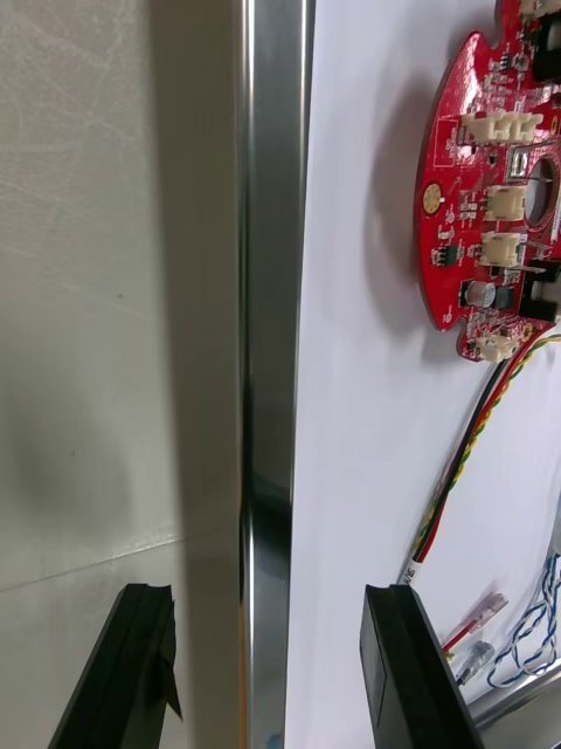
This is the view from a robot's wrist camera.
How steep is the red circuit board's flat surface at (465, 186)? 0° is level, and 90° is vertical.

3 deg

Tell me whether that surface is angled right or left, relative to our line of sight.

Right

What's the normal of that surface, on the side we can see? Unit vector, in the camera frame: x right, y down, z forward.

[0.43, 0.30, -0.85]

